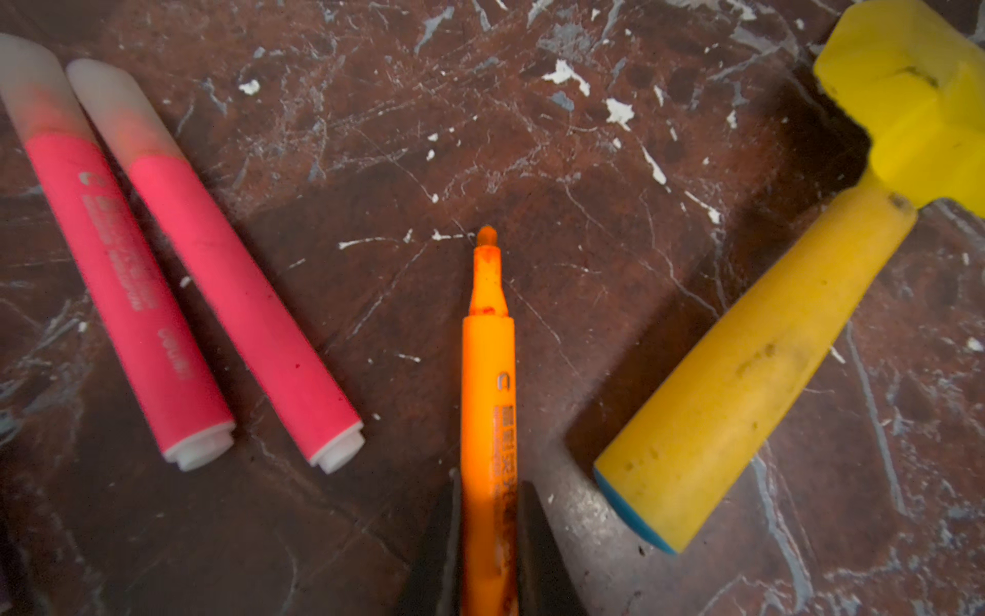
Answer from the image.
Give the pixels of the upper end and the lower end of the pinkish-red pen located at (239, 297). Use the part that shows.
(82, 59) and (347, 461)
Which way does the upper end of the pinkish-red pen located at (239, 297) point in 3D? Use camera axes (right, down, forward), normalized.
[-0.62, -0.77, 0.10]
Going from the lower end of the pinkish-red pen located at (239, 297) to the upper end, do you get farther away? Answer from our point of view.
Yes
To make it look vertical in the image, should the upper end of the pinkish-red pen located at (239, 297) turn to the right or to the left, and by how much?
Turn it to the right by 33 deg
